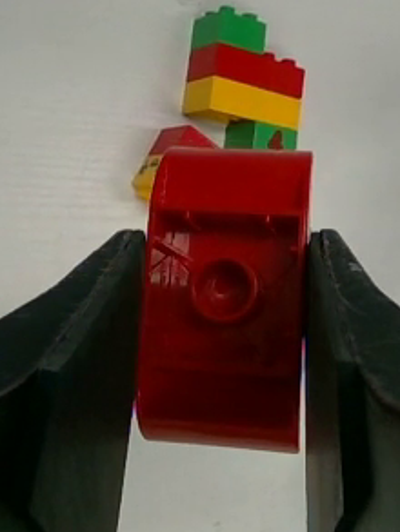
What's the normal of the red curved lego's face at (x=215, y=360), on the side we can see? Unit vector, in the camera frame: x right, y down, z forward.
x=-0.11, y=-0.05, z=-0.99
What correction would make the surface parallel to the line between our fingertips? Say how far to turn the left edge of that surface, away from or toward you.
turn it toward me by 3°
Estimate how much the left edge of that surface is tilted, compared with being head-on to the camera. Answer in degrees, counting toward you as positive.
-5
